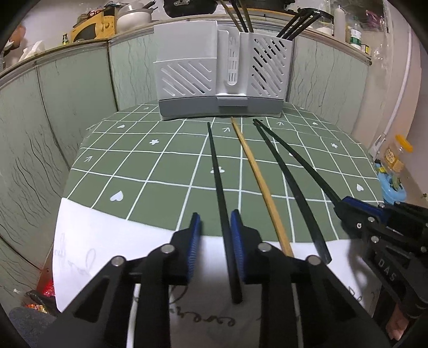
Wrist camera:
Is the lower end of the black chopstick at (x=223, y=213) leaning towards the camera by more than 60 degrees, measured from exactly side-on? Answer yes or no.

no

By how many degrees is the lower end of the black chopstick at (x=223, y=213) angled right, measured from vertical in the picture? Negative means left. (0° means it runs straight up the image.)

9

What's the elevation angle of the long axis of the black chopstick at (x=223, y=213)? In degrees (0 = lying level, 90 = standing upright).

0 degrees

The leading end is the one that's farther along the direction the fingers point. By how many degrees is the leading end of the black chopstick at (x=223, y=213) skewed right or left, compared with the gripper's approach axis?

left by 6 degrees

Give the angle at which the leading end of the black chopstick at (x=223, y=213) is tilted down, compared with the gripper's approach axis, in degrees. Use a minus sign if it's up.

-28

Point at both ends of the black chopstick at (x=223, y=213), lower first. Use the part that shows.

(x=237, y=303) and (x=208, y=122)

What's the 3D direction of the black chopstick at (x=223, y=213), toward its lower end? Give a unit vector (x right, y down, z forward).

(0.10, 0.67, -0.74)

